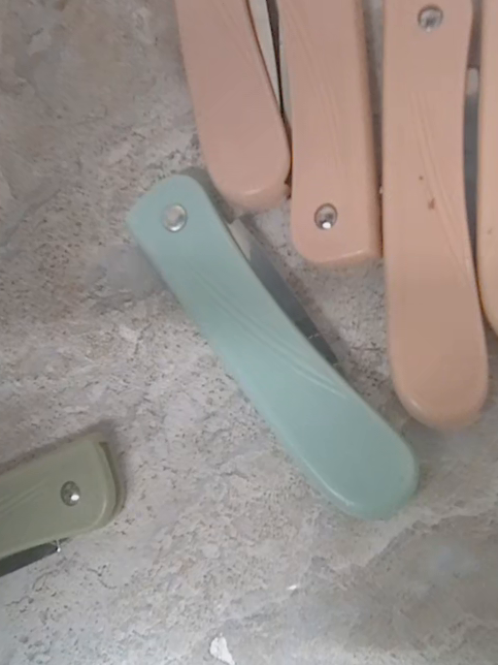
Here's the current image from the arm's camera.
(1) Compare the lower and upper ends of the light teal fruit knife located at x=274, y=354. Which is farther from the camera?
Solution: upper
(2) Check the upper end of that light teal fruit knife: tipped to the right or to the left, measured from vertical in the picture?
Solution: left
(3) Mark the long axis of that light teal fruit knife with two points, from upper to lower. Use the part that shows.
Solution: x=152, y=188 and x=391, y=516
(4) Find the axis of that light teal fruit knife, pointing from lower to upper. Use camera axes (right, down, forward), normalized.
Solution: x=-0.57, y=-0.74, z=0.37
